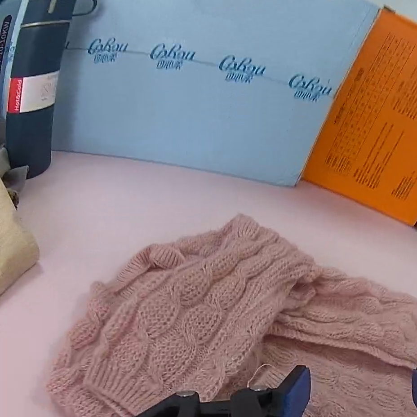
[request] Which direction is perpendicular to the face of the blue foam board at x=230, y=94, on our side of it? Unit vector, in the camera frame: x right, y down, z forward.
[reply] [-0.05, 0.50, -0.87]
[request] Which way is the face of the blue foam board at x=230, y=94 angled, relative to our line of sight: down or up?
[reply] Down
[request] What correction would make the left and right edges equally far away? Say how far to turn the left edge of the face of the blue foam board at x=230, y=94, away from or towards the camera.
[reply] Turn it 2 deg towards the camera
